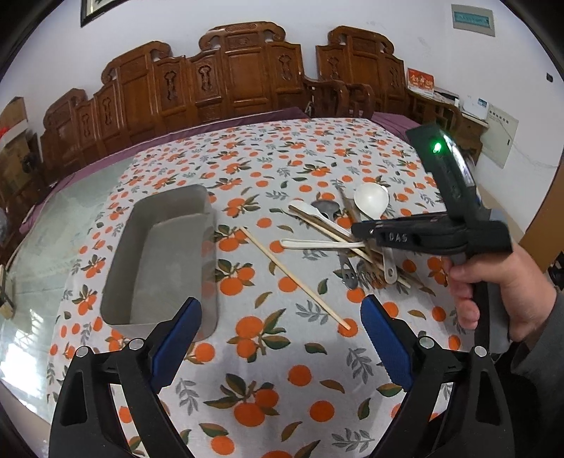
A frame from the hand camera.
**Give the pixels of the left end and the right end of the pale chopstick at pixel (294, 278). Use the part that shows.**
(239, 227) and (350, 329)

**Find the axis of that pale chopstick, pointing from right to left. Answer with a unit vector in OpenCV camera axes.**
[-0.64, -0.51, 0.57]

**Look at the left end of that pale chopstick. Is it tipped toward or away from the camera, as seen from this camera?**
Away

